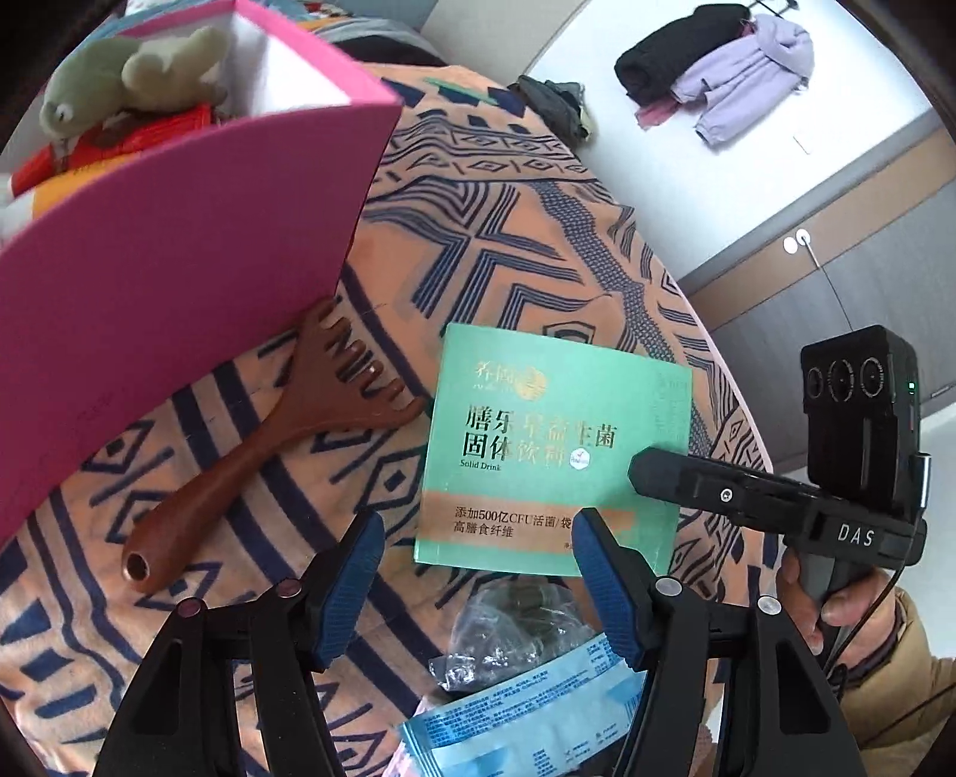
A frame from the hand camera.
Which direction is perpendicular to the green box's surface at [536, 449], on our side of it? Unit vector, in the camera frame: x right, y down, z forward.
(0.08, -0.14, -0.99)

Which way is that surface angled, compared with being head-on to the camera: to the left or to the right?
To the right.

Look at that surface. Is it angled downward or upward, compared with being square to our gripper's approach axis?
Upward.

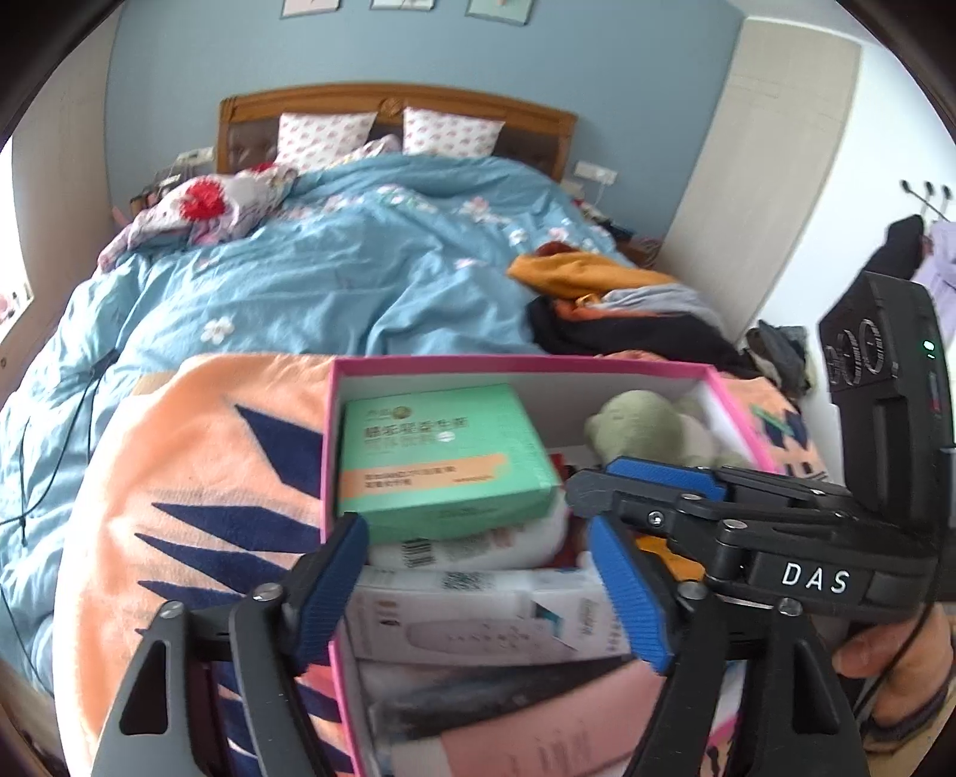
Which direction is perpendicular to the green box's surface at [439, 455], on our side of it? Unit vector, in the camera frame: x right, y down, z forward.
(0.04, -0.83, -0.56)

